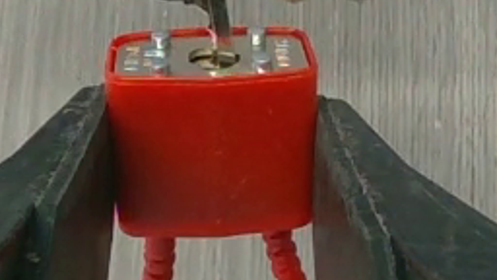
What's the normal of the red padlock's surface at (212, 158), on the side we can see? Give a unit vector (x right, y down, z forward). x=0.07, y=0.46, z=-0.88
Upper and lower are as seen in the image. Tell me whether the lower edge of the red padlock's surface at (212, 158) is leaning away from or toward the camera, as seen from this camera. Away from the camera.
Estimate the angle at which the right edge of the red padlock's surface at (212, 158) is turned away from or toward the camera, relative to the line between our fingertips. 2 deg away from the camera.
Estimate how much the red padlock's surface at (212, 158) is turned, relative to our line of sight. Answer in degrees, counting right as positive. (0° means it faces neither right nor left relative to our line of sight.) 2
